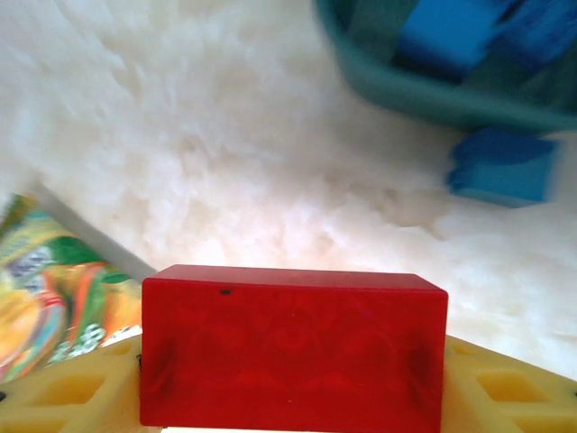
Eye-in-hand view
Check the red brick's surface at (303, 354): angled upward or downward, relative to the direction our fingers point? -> Upward.
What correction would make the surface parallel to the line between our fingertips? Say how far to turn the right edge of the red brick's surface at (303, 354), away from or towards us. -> Turn it 2 deg away from us.
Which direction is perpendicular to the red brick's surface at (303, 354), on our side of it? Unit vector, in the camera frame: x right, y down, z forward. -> x=-0.03, y=-0.01, z=-1.00
